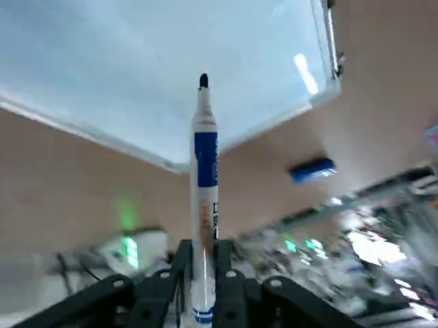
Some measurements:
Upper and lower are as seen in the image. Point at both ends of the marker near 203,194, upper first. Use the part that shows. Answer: 204,74 and 202,326
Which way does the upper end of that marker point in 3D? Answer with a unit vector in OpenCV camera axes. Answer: x=0.02, y=-1.00, z=-0.10
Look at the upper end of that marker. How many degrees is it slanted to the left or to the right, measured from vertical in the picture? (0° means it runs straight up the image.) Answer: To the right by 1 degree
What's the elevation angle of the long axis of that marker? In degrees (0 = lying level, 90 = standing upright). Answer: 57 degrees
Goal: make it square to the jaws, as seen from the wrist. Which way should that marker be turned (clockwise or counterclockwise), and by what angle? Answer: Turn it counterclockwise by 1 degree
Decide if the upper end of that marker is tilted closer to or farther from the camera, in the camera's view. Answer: Closer to the camera
